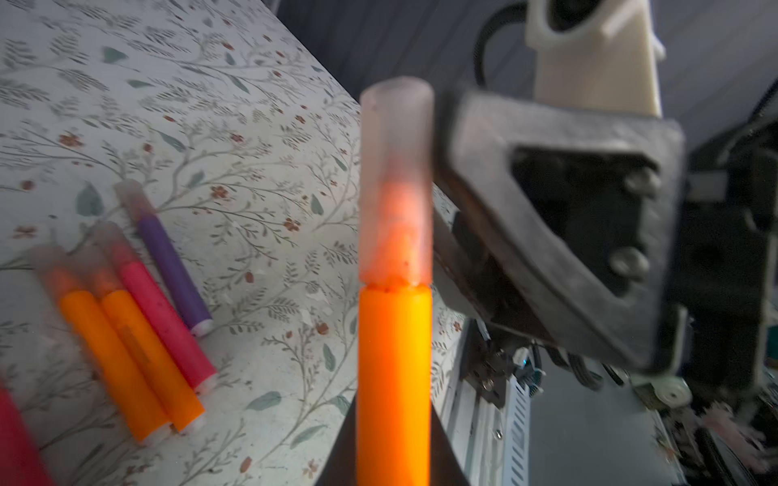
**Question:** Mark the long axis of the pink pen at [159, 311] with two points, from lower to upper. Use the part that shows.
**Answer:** [211, 389] and [100, 223]

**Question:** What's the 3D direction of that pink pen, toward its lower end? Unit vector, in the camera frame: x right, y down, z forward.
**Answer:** (0.65, 0.75, -0.11)

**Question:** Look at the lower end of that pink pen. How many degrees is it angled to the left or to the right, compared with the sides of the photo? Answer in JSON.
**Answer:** {"direction": "right", "degrees": 34}

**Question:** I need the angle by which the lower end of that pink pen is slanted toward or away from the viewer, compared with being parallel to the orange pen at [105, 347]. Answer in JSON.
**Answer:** {"direction": "none", "degrees": 0}

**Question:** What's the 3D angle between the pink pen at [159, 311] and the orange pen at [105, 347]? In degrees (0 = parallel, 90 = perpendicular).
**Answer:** 2°

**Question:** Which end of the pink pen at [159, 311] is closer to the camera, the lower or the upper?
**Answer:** lower

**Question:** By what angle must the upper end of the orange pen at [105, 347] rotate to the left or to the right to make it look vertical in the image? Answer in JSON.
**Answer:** {"turn": "right", "degrees": 30}

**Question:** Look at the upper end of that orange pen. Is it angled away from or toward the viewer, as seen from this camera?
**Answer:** away

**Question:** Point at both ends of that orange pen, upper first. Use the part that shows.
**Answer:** [46, 243] and [159, 442]

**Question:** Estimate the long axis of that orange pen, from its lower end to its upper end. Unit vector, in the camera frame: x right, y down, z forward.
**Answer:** (-0.63, -0.77, 0.13)

